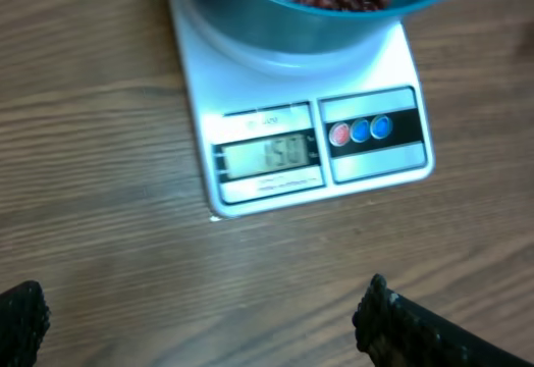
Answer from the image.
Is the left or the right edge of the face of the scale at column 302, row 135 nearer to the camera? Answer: left
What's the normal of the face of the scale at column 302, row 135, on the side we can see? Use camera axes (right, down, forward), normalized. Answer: (0.26, -0.07, -0.96)
